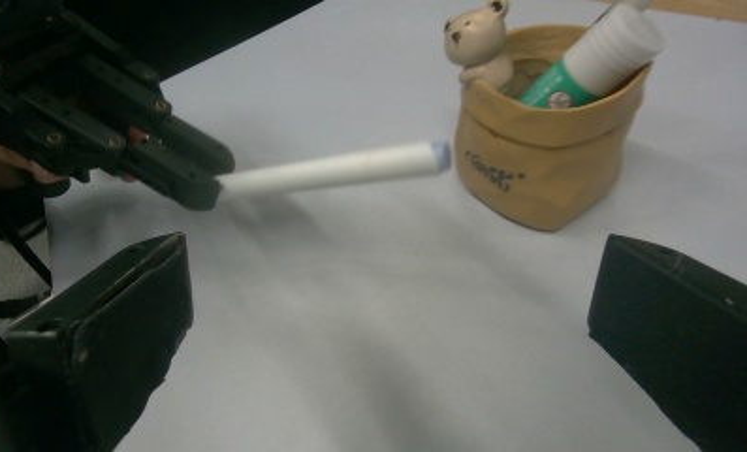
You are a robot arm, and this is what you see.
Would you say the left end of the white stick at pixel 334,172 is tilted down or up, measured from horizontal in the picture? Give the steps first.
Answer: Ends: left 217,189; right 450,155
Result: Down
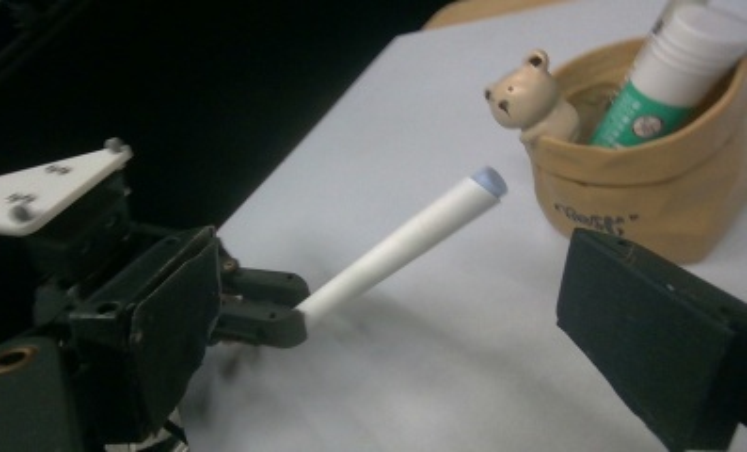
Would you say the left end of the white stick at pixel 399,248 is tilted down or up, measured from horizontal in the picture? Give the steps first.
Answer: Ends: left 301,318; right 500,176
Result: Down
